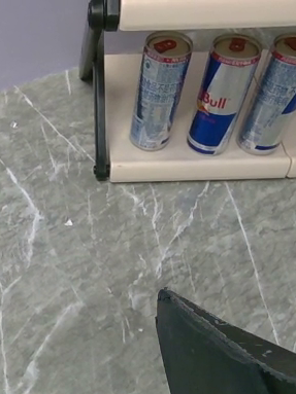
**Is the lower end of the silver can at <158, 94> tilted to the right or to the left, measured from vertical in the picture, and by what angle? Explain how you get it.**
Ends: lower <144, 150>; upper <173, 32>
Result: to the left by 14 deg

